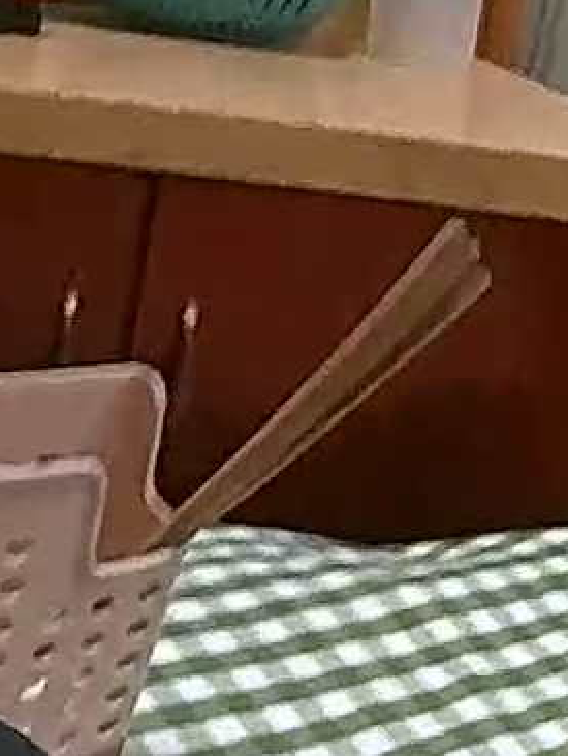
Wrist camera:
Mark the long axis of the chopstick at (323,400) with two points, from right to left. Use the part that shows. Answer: (482,241) and (155,550)
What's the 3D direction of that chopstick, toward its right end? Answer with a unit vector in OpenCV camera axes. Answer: (0.72, -0.65, -0.24)
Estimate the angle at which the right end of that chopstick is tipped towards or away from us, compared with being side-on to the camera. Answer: 14 deg towards
